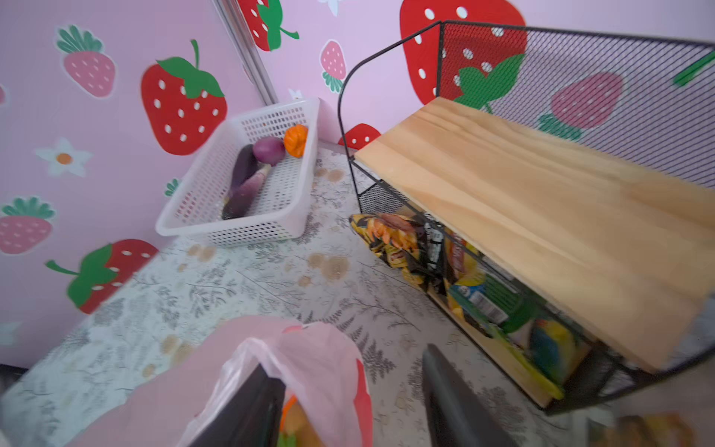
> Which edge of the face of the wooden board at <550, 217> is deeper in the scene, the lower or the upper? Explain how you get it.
Normal (right, down, forward): [-0.21, -0.62, -0.76]
Result: The upper edge
